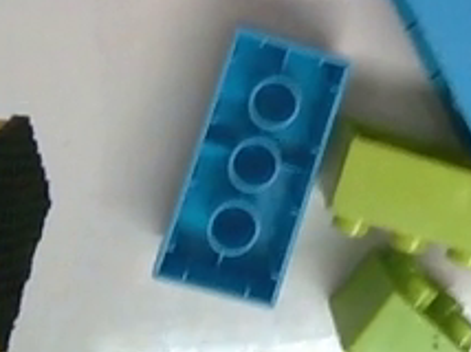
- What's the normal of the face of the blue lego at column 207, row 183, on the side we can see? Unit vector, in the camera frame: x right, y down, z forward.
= [-0.10, 0.15, -0.98]
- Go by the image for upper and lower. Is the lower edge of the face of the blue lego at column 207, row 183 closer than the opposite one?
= no
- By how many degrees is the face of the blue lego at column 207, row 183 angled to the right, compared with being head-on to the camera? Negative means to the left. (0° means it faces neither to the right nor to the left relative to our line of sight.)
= -7
